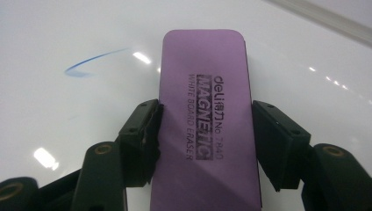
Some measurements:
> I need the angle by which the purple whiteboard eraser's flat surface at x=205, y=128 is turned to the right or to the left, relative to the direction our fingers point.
left by 4°
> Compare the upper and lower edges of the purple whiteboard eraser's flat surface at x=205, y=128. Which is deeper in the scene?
upper
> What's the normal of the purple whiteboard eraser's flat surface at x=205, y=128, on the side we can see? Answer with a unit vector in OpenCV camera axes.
x=-0.04, y=-0.32, z=-0.95
